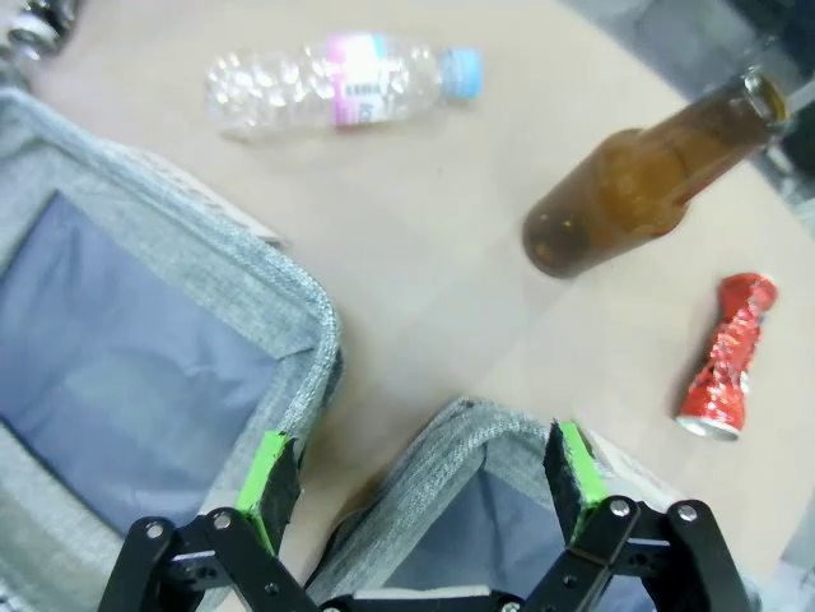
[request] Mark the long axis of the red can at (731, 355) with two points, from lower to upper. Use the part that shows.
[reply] (702, 436) and (753, 271)
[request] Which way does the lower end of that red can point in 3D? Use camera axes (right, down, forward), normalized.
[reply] (-0.48, 0.86, -0.16)
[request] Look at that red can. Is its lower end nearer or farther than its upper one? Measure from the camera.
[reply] nearer
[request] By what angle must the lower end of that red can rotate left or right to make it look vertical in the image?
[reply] turn it 17° right
